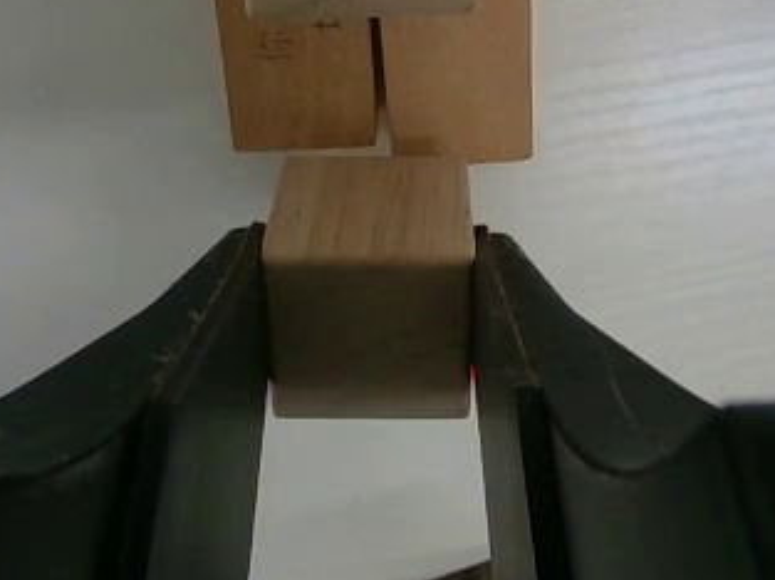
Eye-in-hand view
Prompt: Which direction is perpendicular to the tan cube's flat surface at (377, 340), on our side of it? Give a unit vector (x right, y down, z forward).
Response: [0.00, 0.58, -0.82]

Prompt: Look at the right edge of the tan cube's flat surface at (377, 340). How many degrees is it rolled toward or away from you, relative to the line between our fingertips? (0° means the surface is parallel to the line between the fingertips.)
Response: 1° away from me

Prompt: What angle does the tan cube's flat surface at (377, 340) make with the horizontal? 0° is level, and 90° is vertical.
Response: 1°

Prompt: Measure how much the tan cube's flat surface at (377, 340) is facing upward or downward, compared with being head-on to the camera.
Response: 38° downward

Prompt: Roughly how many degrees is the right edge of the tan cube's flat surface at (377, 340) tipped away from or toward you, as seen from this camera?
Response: 1° toward me

